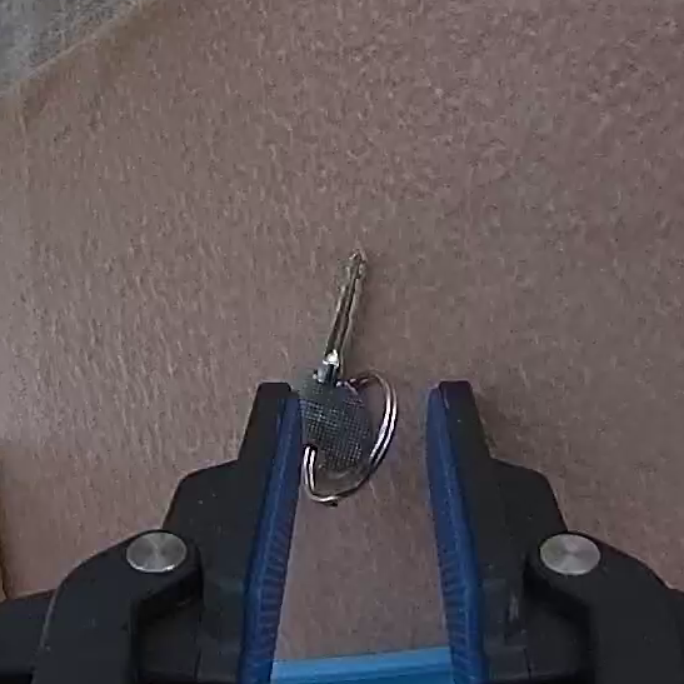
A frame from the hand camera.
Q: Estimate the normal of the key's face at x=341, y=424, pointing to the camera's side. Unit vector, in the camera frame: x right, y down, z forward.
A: (-0.38, -0.01, -0.93)
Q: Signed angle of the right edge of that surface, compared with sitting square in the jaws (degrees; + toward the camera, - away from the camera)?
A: 21
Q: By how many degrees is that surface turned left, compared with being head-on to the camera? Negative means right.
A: 22
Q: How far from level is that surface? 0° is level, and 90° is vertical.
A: 10°
